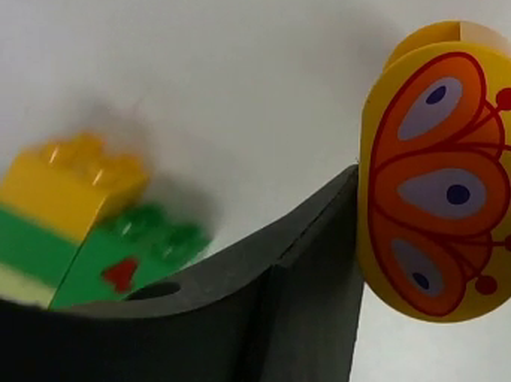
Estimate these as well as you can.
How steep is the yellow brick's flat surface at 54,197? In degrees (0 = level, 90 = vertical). 2 degrees
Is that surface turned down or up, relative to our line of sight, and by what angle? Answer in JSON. {"direction": "down", "degrees": 15}
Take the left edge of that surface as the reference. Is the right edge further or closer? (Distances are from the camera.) Closer
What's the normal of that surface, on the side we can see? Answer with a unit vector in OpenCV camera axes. x=-0.29, y=0.23, z=-0.93
